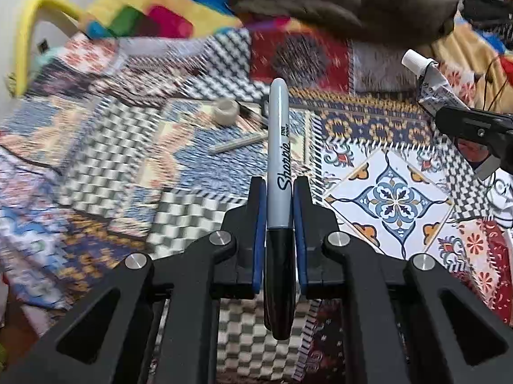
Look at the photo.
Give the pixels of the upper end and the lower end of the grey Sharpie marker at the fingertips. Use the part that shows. [278, 78] and [281, 339]
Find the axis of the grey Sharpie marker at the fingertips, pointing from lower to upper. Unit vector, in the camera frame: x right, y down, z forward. x=0.03, y=-0.92, z=0.38
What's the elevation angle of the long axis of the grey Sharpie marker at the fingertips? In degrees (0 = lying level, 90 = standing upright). 8 degrees
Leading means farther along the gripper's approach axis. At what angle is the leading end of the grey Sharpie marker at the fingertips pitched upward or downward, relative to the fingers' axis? Upward by 36 degrees
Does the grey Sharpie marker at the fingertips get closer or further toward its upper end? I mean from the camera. Further
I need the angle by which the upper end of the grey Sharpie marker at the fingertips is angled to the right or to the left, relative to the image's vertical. To the left by 1 degree
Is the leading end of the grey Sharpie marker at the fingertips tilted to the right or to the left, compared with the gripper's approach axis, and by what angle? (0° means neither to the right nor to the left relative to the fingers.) To the left by 1 degree
